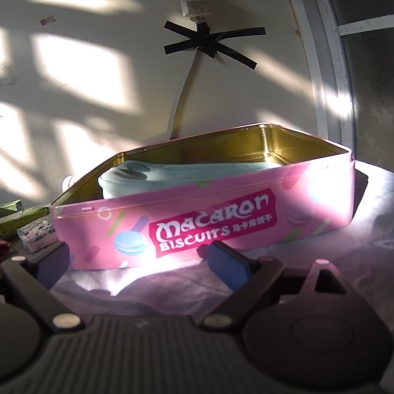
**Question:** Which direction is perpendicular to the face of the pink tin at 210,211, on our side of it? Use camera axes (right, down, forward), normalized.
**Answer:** x=0.04, y=0.35, z=-0.94

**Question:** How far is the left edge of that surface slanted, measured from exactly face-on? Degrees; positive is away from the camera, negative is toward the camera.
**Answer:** -6

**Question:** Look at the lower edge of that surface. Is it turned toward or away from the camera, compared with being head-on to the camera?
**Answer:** away

